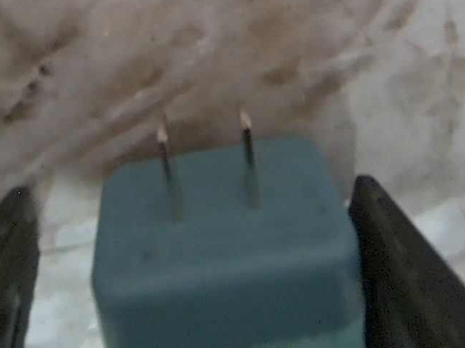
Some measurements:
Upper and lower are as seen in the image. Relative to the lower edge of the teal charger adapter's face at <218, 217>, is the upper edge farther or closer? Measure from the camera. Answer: Farther
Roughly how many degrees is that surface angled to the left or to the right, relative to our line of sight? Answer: 9 degrees to the left
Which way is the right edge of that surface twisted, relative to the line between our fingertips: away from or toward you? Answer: Toward me
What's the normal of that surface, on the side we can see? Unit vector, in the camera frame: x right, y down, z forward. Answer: x=-0.11, y=-0.71, z=-0.70
